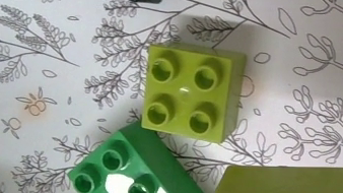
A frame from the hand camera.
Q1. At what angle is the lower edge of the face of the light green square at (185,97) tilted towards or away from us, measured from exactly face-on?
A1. 12 deg away

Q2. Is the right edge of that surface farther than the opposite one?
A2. no

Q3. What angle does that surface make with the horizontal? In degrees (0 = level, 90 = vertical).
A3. 0 deg

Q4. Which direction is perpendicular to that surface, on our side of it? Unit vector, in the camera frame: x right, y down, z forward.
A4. [-0.41, 0.19, -0.89]

